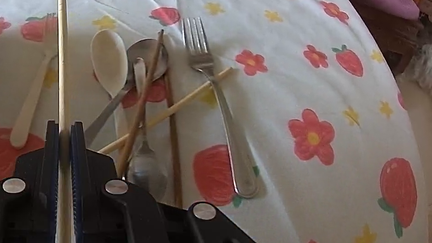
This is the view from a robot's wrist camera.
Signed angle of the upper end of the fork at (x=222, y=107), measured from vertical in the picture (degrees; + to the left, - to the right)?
21
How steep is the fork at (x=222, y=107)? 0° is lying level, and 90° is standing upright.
1 degree
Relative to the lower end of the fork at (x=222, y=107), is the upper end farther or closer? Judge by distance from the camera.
farther
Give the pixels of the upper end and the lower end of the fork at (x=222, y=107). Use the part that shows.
(x=183, y=20) and (x=251, y=197)
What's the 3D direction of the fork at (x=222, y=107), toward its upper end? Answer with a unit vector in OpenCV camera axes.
(-0.32, -0.83, 0.45)
